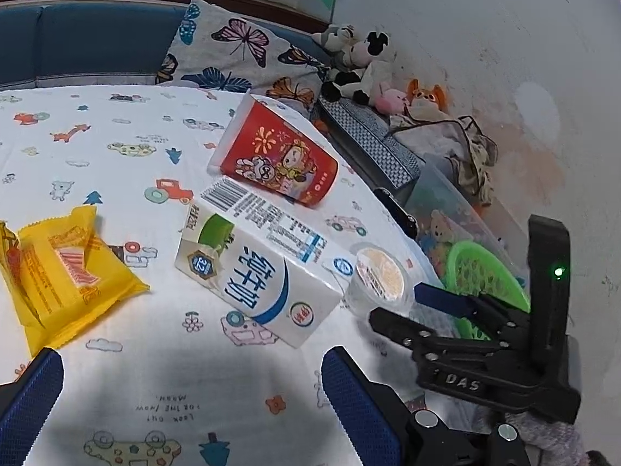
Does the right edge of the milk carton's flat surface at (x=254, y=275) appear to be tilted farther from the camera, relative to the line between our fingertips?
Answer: no
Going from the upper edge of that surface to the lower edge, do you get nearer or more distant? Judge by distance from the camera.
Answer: more distant
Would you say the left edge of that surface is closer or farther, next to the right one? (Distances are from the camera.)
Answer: farther
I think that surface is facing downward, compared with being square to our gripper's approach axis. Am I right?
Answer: yes
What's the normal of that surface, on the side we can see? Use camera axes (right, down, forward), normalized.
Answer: (-0.31, 0.47, -0.82)
